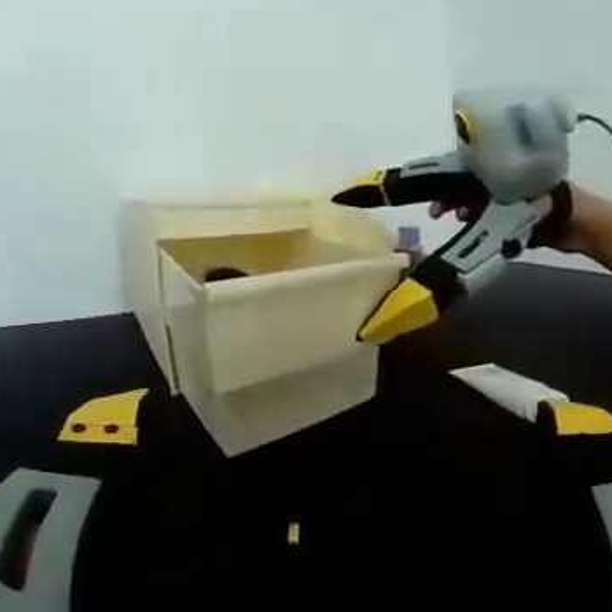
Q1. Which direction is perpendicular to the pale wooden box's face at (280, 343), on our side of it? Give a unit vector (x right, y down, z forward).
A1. (0.52, 0.42, -0.74)

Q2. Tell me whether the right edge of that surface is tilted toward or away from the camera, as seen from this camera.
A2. Away.

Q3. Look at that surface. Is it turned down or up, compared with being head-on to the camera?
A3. Down.

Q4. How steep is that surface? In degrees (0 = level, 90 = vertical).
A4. 79 deg.

